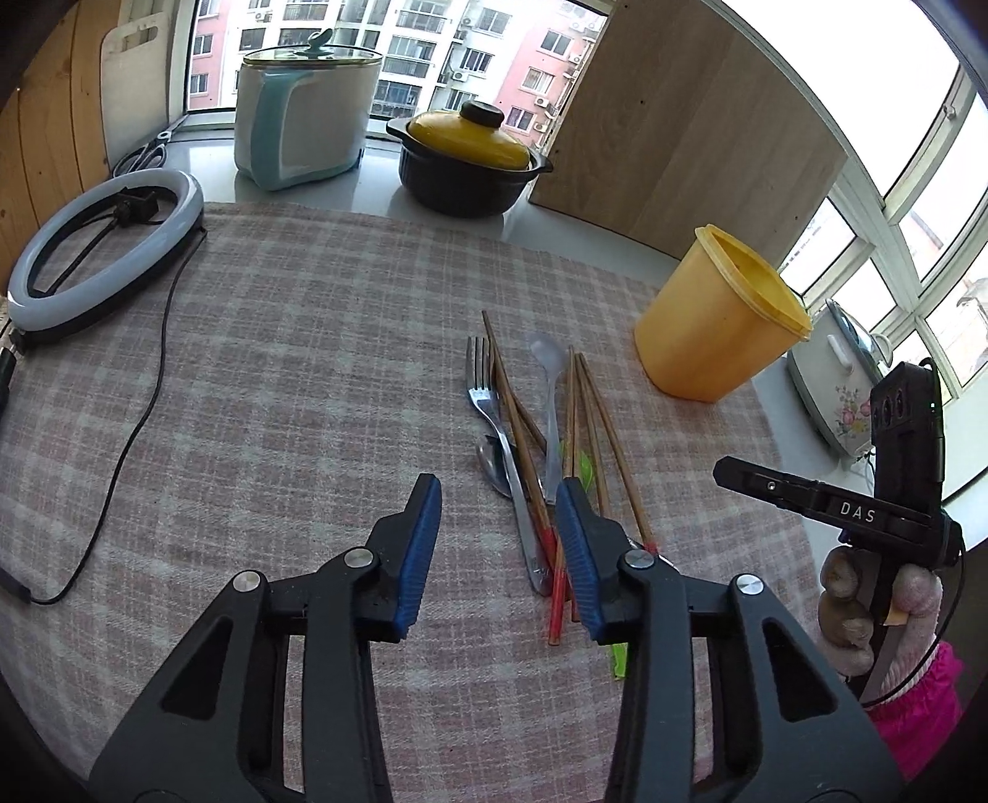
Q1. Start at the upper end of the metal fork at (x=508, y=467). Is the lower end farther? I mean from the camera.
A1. nope

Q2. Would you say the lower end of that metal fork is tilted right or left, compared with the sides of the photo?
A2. right

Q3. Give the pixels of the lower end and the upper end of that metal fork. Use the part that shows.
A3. (x=548, y=595) and (x=467, y=337)

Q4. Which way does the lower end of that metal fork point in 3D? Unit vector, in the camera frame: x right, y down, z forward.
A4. (0.27, 0.85, -0.44)

